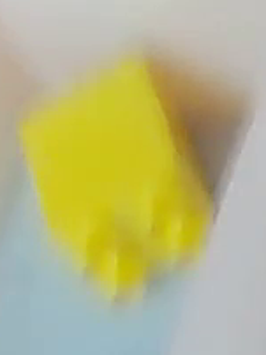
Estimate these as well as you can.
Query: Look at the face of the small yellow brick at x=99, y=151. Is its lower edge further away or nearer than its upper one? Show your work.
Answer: Normal (right, down, forward): x=-0.40, y=-0.43, z=-0.81
Result: nearer
